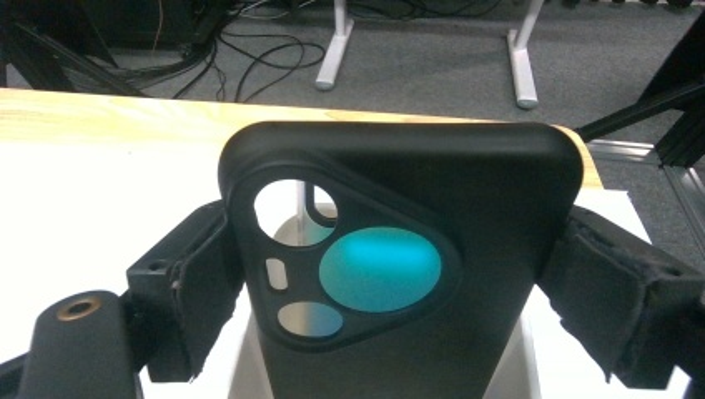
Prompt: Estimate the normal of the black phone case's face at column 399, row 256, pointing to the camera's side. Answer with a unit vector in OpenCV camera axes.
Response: [-0.02, 0.47, -0.88]

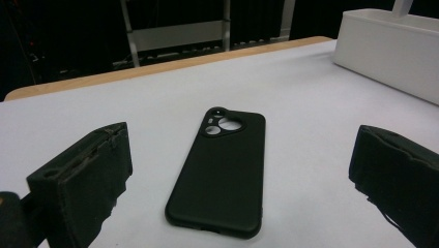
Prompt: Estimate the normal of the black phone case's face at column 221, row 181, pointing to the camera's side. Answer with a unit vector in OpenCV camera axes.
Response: [0.01, -0.80, -0.59]

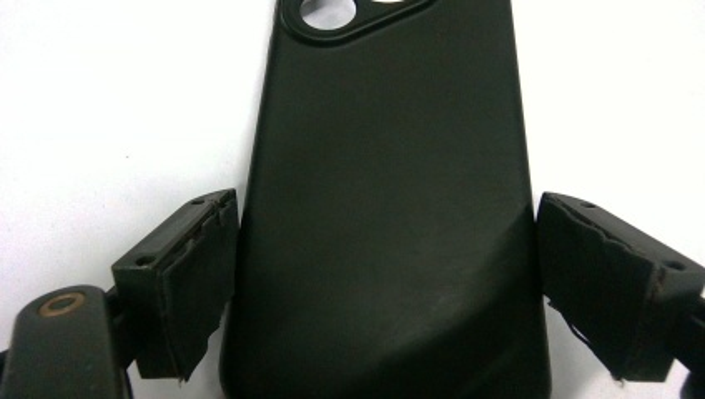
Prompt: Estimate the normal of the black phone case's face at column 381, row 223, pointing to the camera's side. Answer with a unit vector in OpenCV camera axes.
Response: [-0.04, -0.23, -0.97]

